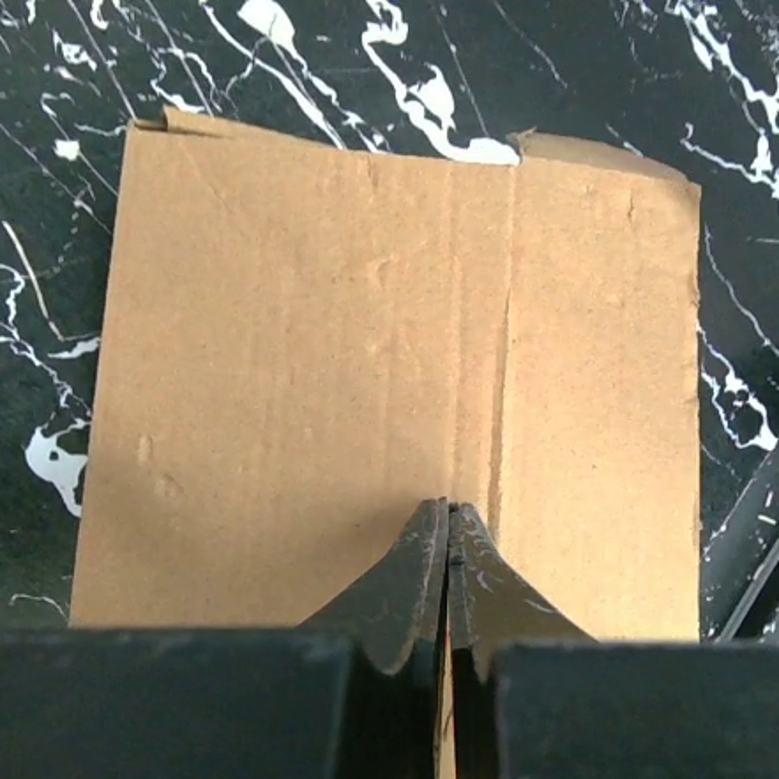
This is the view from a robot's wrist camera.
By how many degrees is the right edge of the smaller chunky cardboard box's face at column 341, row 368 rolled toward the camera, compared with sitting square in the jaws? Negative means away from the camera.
-5
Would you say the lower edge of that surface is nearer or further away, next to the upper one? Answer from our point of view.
nearer
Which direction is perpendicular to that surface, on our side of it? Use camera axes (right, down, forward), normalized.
(0.01, -0.16, -0.99)
